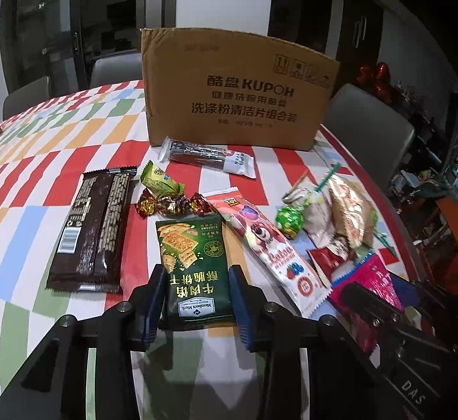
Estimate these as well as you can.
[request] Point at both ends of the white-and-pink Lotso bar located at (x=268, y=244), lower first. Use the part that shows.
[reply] (x=320, y=305) and (x=212, y=185)
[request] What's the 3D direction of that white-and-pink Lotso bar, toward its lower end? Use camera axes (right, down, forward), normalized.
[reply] (0.62, 0.66, -0.43)
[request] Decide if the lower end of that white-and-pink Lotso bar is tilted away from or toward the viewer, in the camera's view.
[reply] toward
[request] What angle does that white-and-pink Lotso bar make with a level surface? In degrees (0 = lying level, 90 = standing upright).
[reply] 1°
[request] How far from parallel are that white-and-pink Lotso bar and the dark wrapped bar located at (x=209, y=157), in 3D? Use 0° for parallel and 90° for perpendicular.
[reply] 41°
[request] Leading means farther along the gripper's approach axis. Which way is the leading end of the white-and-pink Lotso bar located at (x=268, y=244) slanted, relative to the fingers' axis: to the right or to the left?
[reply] left
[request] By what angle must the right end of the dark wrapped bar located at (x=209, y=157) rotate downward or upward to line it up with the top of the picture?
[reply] turn it 12° up
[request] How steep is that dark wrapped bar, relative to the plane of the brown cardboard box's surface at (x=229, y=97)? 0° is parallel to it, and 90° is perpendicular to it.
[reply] 21°
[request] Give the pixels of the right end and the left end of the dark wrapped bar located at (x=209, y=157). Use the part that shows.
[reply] (x=258, y=169) and (x=160, y=148)
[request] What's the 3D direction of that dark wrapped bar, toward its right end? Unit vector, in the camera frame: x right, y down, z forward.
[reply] (0.97, 0.25, 0.02)
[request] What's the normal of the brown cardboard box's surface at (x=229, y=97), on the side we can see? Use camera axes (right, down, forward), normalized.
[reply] (0.17, 0.79, -0.59)
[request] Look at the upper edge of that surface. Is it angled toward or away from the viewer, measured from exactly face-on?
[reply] toward
